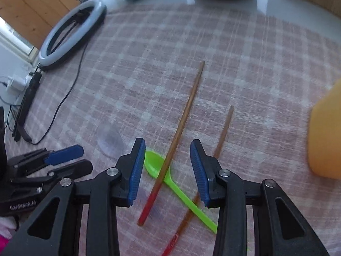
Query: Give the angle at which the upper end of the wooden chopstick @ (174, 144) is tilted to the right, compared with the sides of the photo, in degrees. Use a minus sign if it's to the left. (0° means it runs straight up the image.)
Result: 21
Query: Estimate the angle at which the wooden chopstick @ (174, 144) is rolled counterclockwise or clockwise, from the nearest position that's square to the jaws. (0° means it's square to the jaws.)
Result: CW by 25 degrees
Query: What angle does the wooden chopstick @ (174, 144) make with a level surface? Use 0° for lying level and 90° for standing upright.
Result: 1 degree
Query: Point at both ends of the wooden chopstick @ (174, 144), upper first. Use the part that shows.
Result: (203, 61) and (139, 225)
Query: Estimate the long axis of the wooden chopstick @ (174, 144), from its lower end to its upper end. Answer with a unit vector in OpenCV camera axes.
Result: [0.36, -0.93, 0.13]
